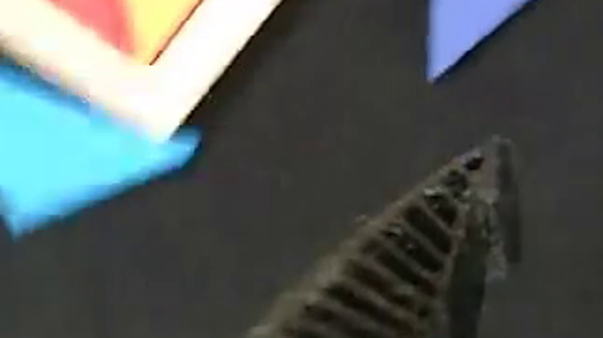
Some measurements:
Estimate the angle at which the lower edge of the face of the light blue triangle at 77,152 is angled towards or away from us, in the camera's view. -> 28 degrees away
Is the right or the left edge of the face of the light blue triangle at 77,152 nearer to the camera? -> Right
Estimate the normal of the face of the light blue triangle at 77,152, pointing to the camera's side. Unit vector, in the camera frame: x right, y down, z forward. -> x=-0.15, y=0.46, z=-0.88
